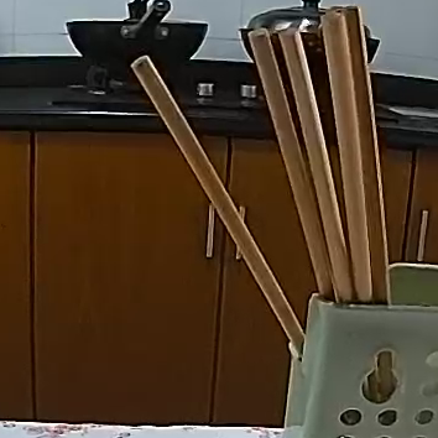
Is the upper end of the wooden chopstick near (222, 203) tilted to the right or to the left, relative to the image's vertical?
left

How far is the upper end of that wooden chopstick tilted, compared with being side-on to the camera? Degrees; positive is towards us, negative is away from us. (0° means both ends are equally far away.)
33

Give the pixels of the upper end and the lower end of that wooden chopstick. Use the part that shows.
(138, 58) and (303, 349)

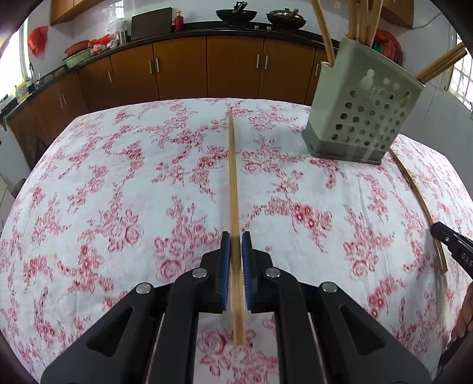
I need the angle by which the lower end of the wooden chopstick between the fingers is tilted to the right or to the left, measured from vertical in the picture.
right by 2°

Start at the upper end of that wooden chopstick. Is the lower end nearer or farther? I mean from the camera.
nearer

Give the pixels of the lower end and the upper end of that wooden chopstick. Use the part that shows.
(239, 344) and (230, 109)

